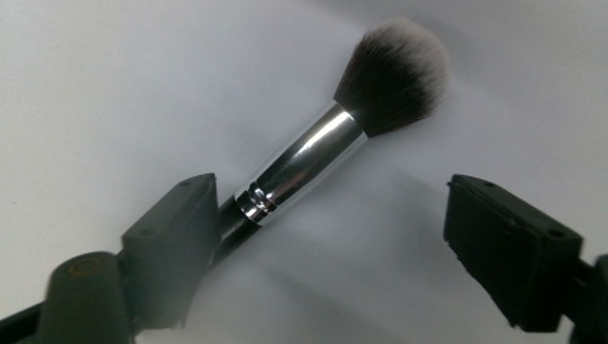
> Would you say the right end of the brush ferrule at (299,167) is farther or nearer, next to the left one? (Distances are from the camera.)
nearer
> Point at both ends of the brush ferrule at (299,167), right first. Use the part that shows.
(353,119) and (245,215)
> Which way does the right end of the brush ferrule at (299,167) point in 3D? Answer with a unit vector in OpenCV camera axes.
[0.74, -0.66, -0.15]
